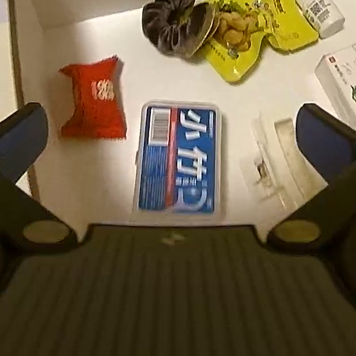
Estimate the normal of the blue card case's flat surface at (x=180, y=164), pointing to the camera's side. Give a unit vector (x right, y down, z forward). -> x=0.04, y=-0.25, z=-0.97
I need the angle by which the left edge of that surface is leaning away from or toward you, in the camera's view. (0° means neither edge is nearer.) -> toward me by 2 degrees
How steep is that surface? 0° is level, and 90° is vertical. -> 1 degree
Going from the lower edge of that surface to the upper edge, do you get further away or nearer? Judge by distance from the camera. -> further away
